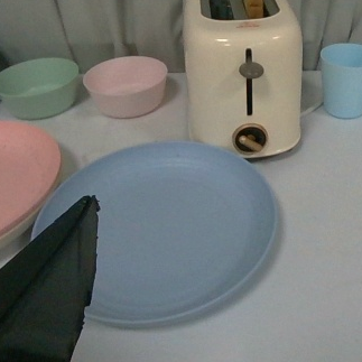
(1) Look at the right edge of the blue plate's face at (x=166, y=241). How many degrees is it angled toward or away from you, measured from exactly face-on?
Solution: 10 degrees toward
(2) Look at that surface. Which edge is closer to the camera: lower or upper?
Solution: lower
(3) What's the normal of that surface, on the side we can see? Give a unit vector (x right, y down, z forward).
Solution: [-0.10, -0.75, -0.65]
